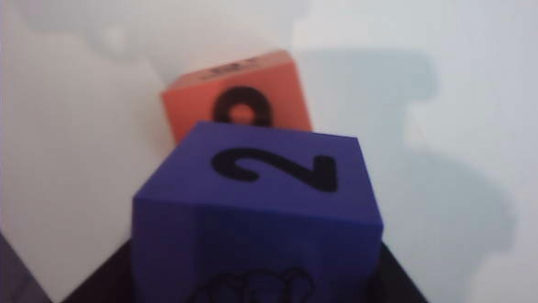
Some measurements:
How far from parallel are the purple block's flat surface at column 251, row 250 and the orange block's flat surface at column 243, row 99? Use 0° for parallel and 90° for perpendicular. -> 7 degrees.
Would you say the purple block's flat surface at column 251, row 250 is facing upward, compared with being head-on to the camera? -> No.
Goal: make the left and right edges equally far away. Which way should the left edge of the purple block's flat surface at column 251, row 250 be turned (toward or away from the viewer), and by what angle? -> Turn it toward the viewer by 6 degrees.
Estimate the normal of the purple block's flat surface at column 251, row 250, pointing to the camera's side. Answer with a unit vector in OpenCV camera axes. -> x=-0.06, y=0.35, z=-0.94
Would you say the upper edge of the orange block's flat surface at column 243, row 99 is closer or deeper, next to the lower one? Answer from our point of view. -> Closer.
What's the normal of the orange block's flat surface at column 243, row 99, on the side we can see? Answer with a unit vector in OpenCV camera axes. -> x=0.04, y=0.28, z=-0.96
